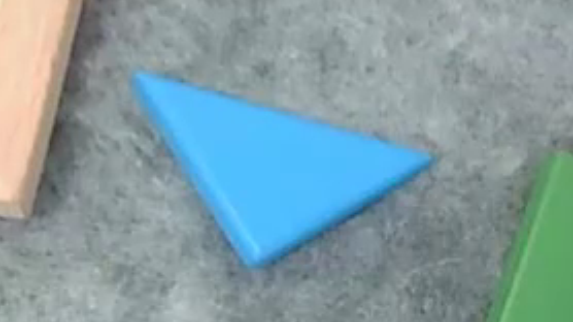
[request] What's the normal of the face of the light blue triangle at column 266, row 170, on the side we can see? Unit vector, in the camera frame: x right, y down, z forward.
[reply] x=0.14, y=-0.34, z=-0.93
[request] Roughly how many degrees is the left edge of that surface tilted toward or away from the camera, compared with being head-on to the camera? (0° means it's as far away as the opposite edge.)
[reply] Toward by 7°
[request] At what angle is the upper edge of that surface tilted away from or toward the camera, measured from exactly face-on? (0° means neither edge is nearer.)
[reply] Away by 19°
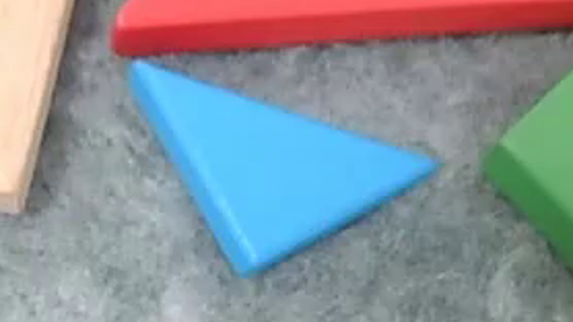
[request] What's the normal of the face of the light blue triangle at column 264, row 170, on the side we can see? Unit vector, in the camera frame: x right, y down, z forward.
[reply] x=0.25, y=-0.39, z=-0.89
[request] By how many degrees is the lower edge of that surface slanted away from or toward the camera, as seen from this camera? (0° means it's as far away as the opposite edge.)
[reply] Toward by 23°
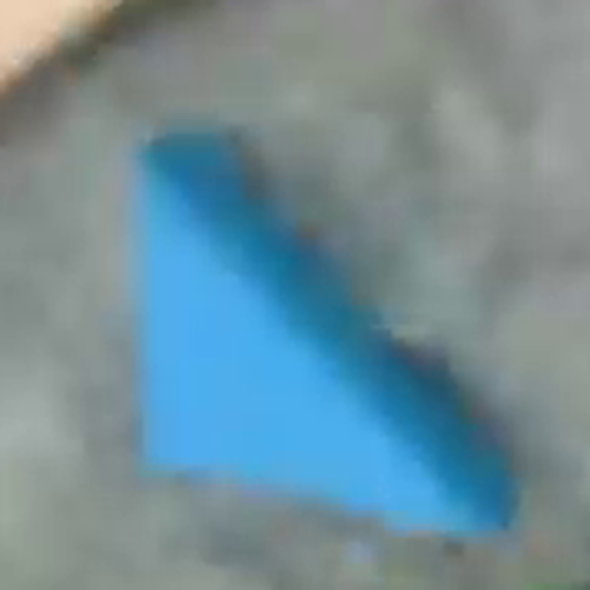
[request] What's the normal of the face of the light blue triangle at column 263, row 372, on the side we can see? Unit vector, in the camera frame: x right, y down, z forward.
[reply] x=-0.37, y=0.47, z=-0.80
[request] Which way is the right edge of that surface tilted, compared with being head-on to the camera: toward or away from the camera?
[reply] Toward
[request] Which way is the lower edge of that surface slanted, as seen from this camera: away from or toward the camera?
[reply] Away
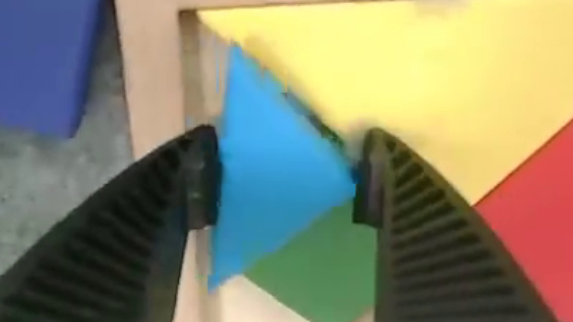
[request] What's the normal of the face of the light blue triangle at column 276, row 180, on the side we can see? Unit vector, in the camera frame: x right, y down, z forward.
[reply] x=-0.09, y=0.49, z=-0.87
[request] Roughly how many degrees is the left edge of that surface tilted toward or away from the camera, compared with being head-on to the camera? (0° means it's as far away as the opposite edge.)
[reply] Away by 7°
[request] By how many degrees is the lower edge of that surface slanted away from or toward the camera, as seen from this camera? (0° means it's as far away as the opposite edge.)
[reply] Away by 31°
